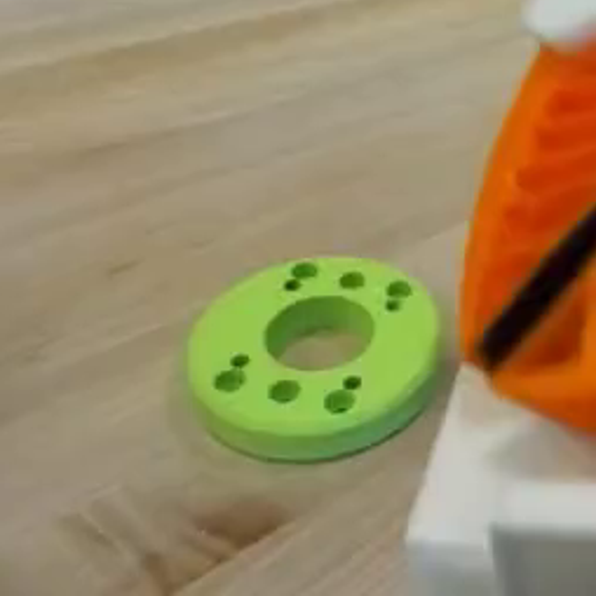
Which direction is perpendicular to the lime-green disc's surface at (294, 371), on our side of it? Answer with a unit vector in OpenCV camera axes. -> [-0.10, -0.71, -0.70]
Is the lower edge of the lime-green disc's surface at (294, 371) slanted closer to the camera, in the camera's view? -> Yes
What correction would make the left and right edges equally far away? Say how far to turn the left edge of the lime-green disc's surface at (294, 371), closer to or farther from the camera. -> Turn it 8° closer to the camera
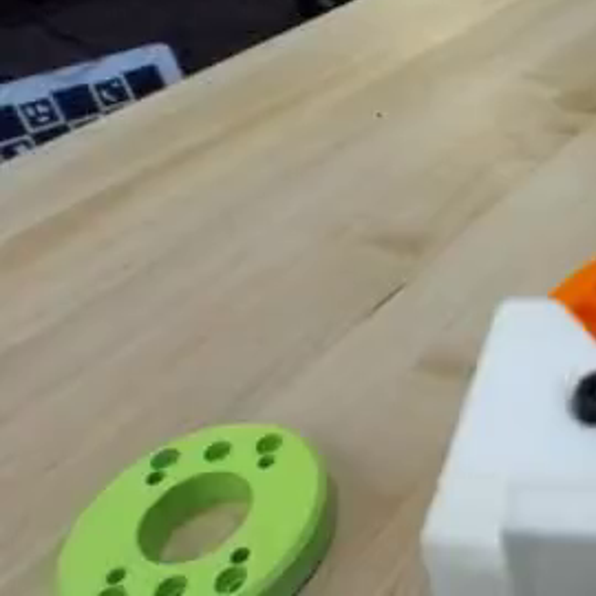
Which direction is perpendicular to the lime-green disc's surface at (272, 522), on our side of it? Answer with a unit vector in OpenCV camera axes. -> [-0.28, -0.74, -0.62]
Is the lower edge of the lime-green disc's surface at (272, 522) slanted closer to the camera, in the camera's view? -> Yes
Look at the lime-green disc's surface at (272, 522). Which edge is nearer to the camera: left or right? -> Right
